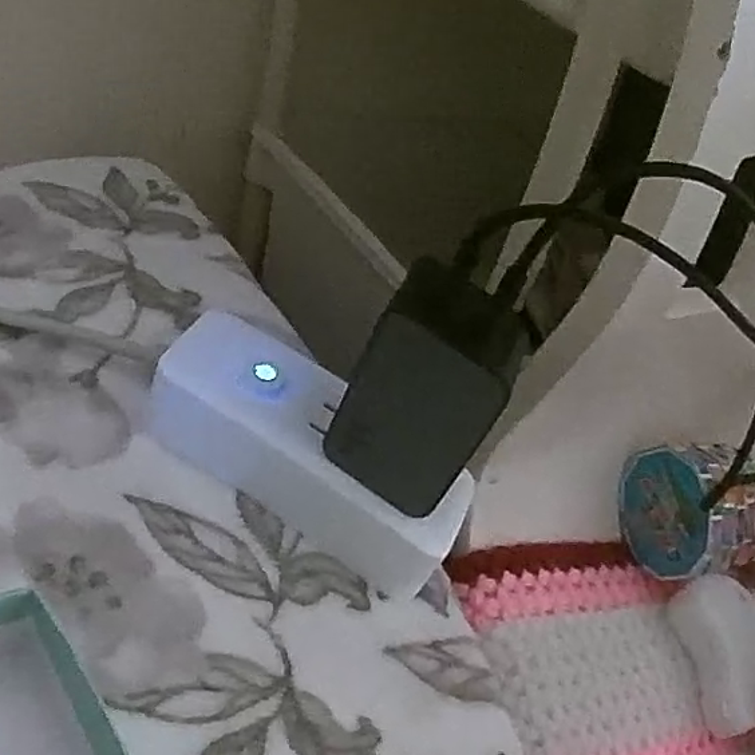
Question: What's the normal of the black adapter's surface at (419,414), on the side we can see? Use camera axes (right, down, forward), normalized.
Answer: x=-0.32, y=0.54, z=-0.78

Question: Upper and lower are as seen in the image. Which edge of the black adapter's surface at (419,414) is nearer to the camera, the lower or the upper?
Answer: the upper edge

